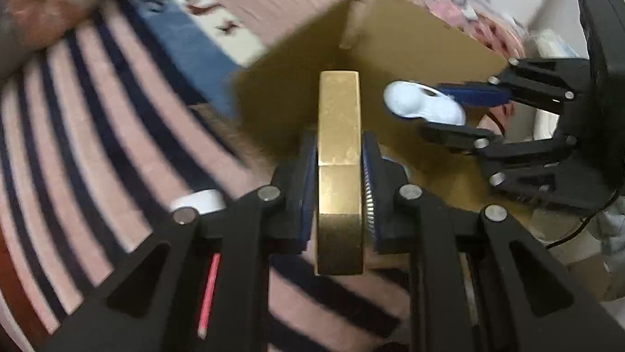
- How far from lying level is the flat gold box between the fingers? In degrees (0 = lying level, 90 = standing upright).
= 10 degrees
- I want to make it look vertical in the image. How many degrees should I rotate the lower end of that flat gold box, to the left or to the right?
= turn it 1 degree left
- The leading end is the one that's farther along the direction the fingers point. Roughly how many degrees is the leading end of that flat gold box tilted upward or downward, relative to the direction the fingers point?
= 42 degrees up
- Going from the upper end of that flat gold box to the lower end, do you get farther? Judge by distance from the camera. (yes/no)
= no
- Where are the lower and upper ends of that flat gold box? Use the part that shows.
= (341,275) and (338,70)
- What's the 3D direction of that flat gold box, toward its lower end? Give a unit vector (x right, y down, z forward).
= (-0.02, 0.98, -0.18)
